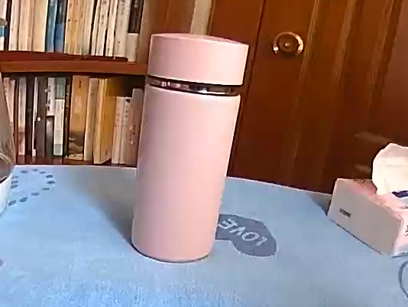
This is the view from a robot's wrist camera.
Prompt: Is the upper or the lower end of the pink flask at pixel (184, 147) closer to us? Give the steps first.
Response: Ends: upper (202, 35); lower (169, 261)
Axis, lower to upper (right, down, forward): (0.15, -0.96, -0.26)
Result: Upper.

